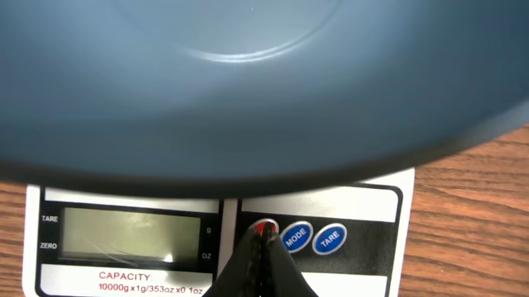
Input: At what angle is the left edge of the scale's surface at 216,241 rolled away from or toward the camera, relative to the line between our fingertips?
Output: Toward the camera by 5°.
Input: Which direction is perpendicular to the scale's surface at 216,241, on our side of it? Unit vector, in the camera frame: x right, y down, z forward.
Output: (0.08, 0.05, -1.00)
